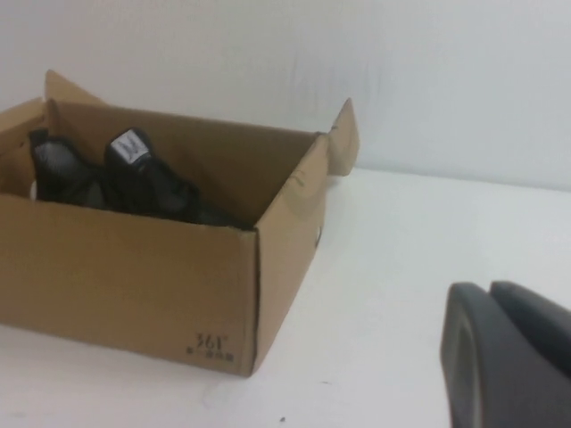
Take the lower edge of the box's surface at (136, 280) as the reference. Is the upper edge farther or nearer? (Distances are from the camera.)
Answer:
nearer
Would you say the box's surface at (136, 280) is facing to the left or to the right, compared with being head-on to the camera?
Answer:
to the left
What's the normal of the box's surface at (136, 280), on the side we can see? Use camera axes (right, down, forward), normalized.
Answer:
x=-0.26, y=0.47, z=-0.84
